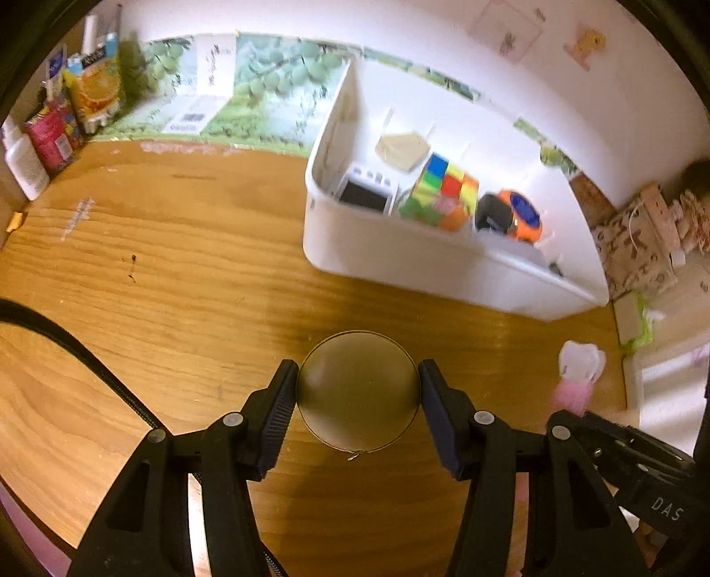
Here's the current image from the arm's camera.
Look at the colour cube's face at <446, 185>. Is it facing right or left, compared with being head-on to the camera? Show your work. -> Normal (right, down, forward): (0.16, -0.37, -0.92)
Result: Right.
